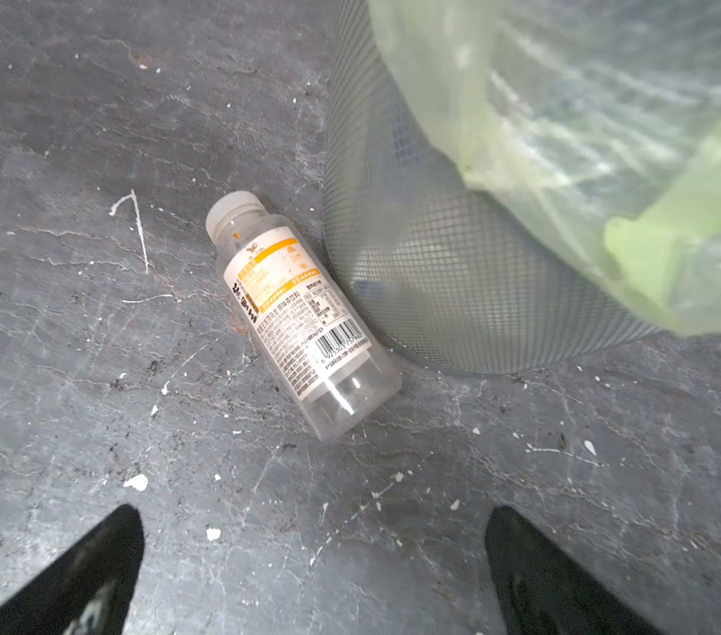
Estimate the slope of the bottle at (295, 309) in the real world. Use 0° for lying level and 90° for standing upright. 0°
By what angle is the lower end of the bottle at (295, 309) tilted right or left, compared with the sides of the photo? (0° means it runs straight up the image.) right by 33°
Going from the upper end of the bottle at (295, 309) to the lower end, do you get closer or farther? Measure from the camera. closer
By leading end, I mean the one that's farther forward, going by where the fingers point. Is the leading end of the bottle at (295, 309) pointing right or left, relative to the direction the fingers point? left
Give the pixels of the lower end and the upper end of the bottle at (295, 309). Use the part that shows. (364, 418) and (223, 197)
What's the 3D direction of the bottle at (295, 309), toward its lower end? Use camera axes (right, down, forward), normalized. x=0.58, y=0.79, z=-0.18
